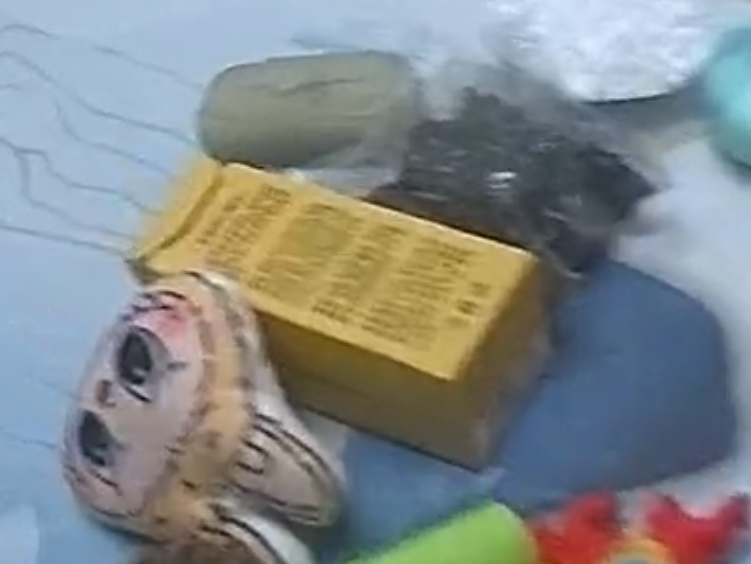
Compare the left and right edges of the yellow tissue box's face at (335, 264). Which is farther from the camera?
left
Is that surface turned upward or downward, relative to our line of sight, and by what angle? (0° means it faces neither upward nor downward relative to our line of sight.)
up by 41 deg
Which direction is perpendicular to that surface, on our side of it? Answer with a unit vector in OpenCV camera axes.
(-0.19, -0.63, -0.75)
